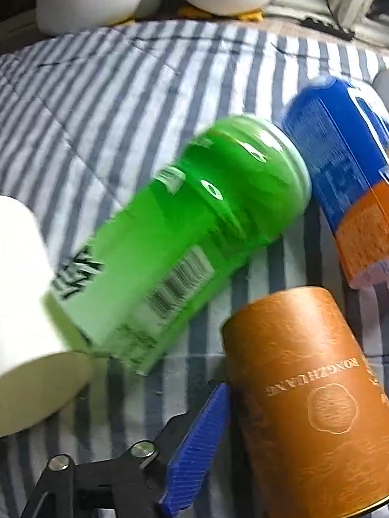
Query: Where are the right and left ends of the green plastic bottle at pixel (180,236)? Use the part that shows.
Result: (290,142) and (85,346)
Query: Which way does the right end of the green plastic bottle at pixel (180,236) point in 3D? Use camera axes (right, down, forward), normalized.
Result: (0.70, -0.70, 0.16)
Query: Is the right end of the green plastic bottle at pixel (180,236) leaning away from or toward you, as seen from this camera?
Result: away from me
